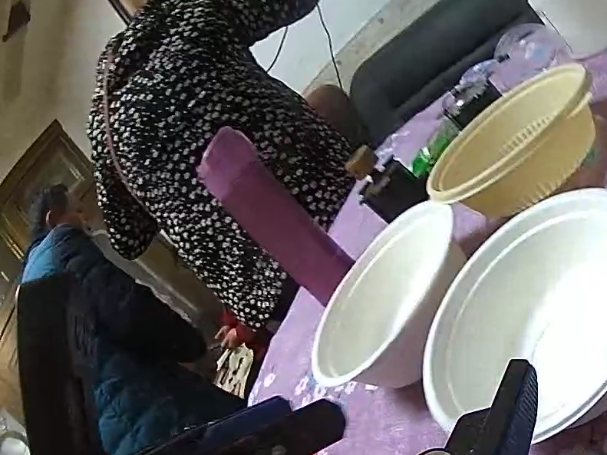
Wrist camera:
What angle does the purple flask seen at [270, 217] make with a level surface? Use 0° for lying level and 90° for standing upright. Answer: 82°.
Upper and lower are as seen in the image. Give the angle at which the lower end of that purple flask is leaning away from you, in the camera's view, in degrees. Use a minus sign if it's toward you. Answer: 1
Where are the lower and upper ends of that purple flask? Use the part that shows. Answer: [340, 287] and [206, 143]
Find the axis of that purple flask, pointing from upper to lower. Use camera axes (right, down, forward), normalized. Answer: (0.72, 0.69, 0.09)
